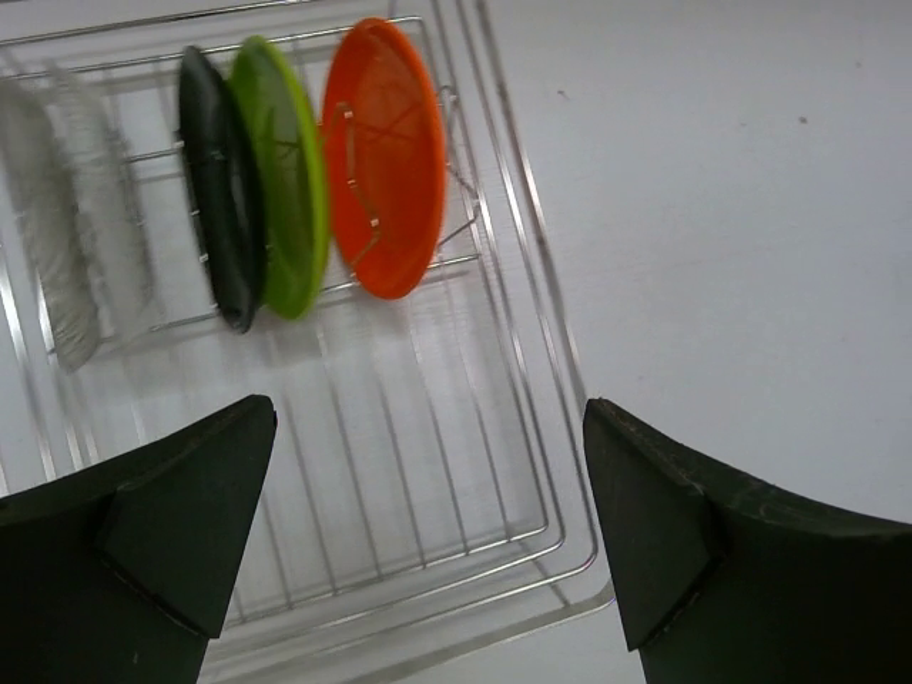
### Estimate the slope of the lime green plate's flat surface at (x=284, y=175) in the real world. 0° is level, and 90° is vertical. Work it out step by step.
Normal (right, down, forward): (-0.81, 0.18, -0.56)
Up: (0.17, -0.05, -0.98)
Result: 66 degrees

